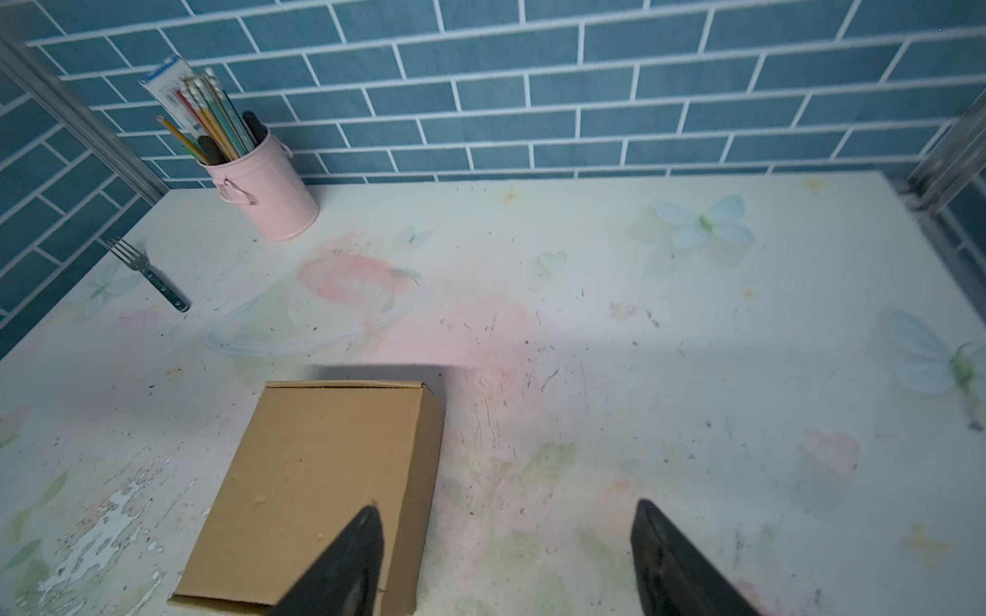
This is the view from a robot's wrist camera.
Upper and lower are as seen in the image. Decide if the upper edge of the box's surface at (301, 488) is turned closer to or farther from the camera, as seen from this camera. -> farther
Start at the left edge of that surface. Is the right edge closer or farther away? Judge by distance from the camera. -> closer
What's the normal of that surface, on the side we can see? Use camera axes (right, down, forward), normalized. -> x=-0.17, y=-0.60, z=-0.78
